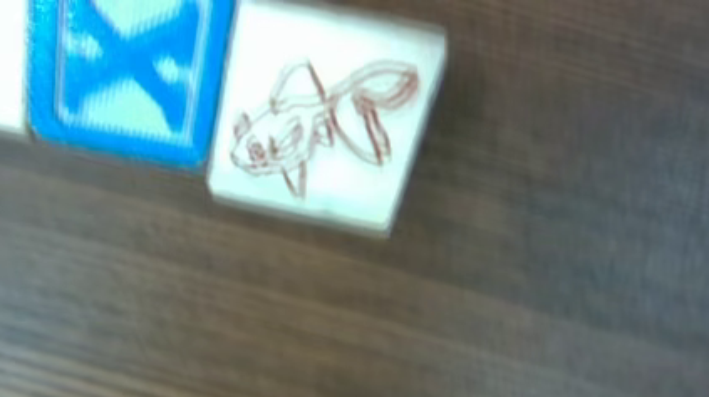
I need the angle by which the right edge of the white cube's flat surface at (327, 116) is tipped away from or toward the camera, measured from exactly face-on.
Away from the camera by 4°.
